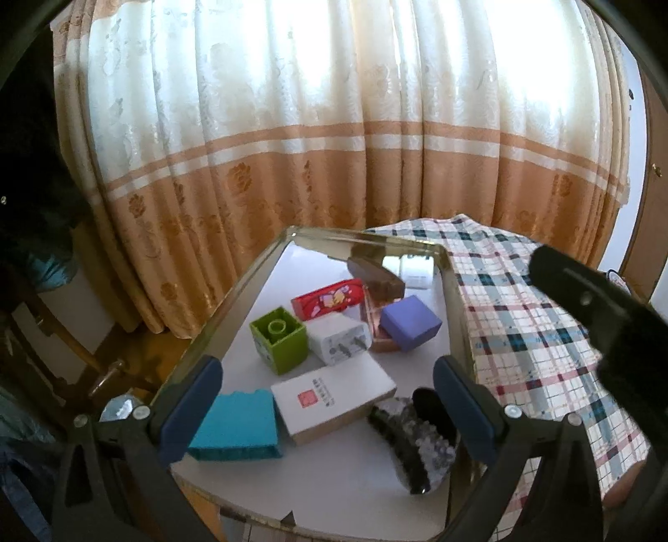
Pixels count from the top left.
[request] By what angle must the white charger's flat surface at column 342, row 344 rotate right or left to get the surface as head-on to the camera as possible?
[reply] turn it 27 deg left
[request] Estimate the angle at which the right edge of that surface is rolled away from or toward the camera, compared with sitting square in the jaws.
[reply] 22 deg away
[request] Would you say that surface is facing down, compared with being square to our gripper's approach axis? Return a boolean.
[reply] false
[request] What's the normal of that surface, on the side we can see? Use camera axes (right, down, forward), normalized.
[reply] [0.41, 0.01, -0.91]
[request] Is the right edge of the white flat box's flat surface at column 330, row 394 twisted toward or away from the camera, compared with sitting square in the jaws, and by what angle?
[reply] 2 deg toward
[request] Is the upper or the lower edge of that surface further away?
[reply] upper
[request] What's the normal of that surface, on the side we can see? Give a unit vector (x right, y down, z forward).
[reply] [-0.01, -0.83, -0.55]
